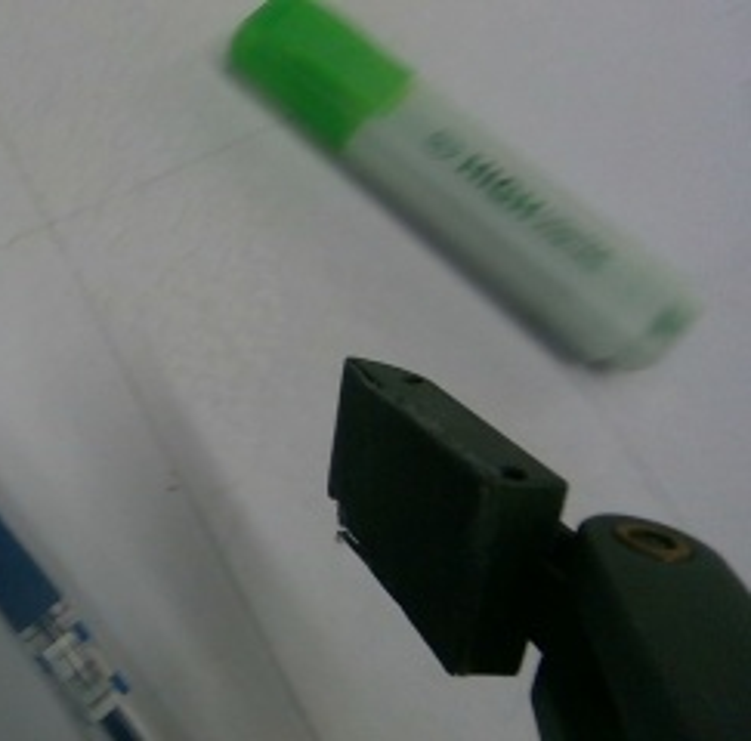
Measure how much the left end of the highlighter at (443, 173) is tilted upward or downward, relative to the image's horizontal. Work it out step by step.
Ends: left (248, 16); right (664, 352)
Result: 39° up
